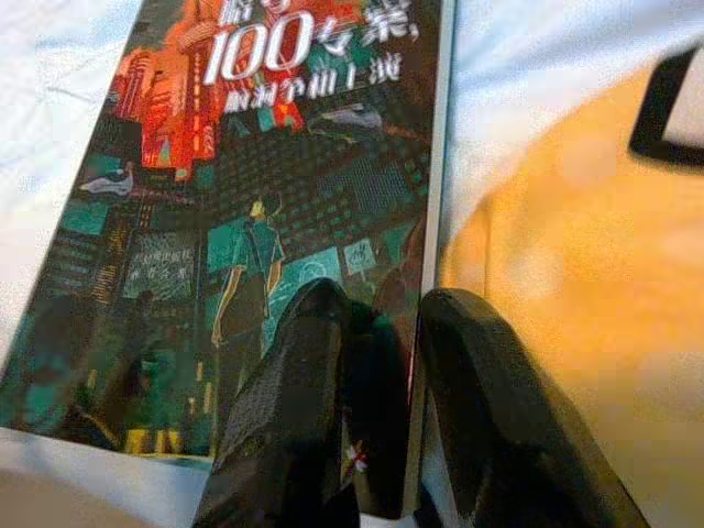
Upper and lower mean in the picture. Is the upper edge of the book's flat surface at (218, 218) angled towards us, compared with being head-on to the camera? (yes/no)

No.

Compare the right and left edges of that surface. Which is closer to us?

Right.

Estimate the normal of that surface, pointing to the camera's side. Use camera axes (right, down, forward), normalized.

x=-0.36, y=-0.33, z=-0.87

